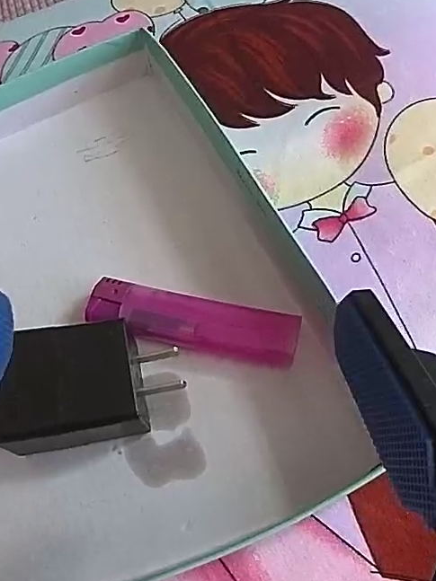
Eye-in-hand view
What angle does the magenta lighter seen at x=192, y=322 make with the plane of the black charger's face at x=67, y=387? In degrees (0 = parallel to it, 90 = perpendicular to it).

3°

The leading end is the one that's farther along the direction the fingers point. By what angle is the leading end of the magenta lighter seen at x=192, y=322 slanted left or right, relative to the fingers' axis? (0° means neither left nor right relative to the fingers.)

left by 70°

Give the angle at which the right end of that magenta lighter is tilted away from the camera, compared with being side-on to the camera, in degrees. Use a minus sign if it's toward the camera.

-12

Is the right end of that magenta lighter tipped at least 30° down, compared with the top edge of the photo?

no

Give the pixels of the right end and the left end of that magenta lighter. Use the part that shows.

x=296, y=345 and x=89, y=295

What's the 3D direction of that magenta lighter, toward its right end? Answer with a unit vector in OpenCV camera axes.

[0.96, 0.22, -0.17]

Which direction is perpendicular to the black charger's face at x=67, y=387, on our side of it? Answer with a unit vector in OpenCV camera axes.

[-0.02, -0.44, -0.90]

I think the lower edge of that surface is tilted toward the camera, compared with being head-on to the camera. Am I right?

yes

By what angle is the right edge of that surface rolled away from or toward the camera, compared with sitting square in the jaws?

toward by 6°

